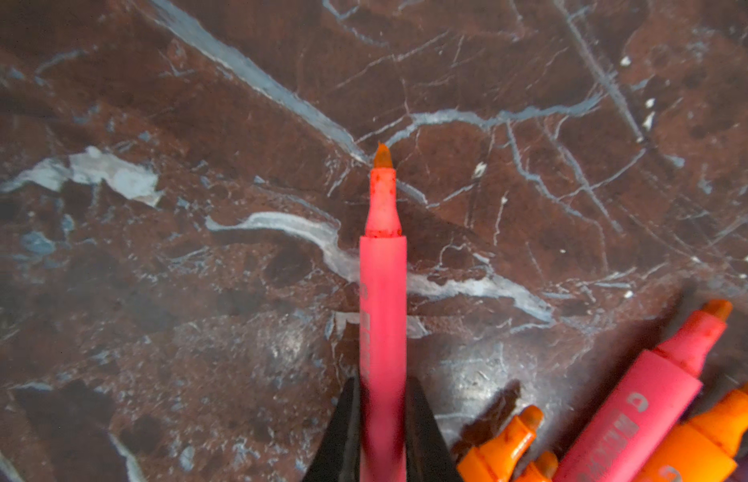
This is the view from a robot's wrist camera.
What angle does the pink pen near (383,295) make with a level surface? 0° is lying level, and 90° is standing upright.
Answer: 3°
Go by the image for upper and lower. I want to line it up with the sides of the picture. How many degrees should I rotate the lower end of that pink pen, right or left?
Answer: 0°
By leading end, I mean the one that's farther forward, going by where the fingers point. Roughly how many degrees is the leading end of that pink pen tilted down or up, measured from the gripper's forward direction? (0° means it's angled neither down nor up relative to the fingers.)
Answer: 66° up
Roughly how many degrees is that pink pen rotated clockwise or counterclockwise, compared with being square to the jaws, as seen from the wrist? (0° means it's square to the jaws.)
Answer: 0°
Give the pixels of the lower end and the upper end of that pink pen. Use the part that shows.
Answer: (384,481) and (383,143)
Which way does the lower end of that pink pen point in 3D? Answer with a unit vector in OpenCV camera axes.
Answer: x=0.00, y=1.00, z=0.04
